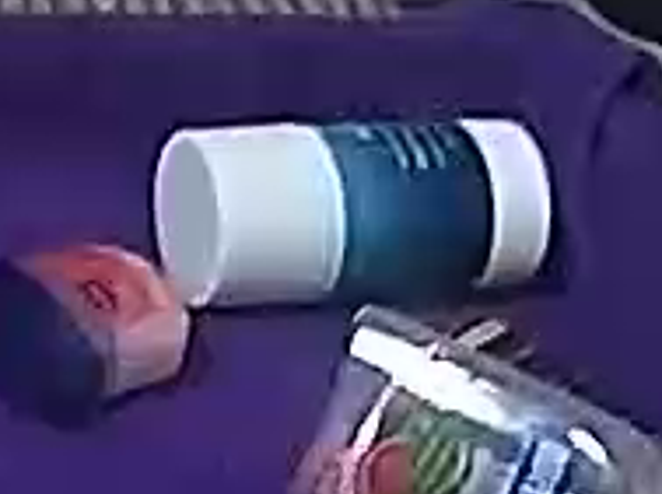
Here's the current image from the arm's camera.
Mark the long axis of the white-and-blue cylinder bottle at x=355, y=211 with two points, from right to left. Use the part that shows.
x=553, y=208 and x=157, y=218
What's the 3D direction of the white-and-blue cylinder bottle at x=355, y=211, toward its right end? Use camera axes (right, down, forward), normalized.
(0.91, -0.04, 0.41)
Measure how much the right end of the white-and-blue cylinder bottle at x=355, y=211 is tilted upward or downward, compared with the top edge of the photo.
up by 1°
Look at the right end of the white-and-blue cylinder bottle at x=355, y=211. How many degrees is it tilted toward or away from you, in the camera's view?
away by 25°
